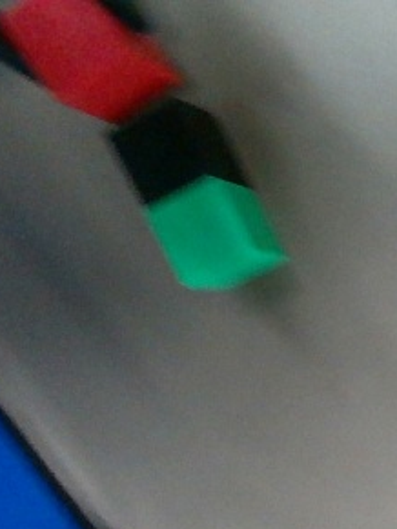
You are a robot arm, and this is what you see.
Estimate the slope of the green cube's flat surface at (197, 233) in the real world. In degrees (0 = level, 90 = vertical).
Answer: 3°.
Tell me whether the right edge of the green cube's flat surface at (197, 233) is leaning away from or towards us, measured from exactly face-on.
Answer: Towards.
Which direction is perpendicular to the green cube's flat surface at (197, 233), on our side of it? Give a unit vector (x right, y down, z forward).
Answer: [-0.47, 0.04, -0.88]
